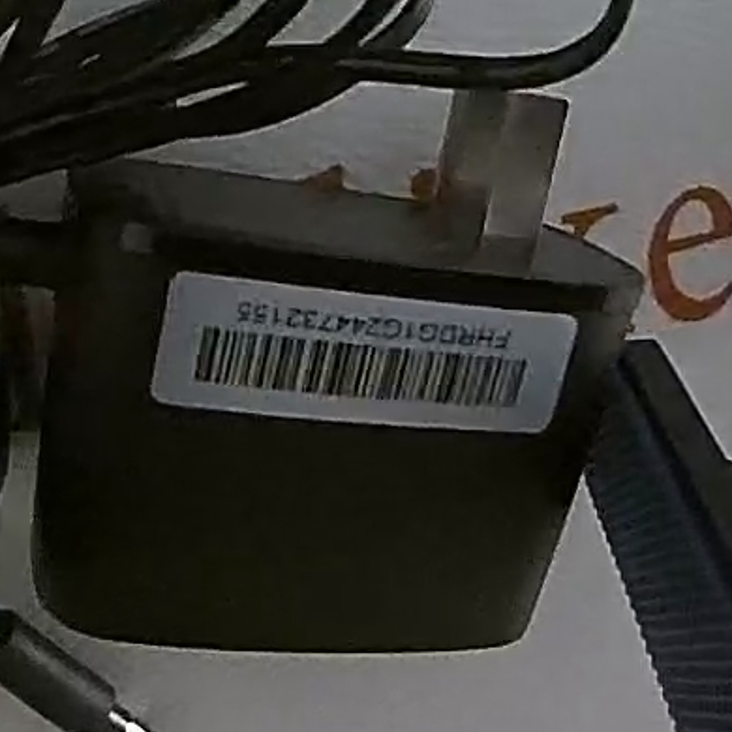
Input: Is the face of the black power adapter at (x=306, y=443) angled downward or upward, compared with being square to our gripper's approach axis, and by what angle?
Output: upward by 4°
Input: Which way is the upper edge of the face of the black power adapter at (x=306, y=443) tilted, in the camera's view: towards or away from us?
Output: towards us
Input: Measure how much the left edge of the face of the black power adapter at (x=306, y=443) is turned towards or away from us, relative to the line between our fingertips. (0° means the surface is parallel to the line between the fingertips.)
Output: towards us by 10°
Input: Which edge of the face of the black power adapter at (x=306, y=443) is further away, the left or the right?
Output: the right edge
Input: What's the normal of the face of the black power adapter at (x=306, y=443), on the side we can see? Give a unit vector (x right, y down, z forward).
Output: x=0.25, y=0.43, z=-0.87
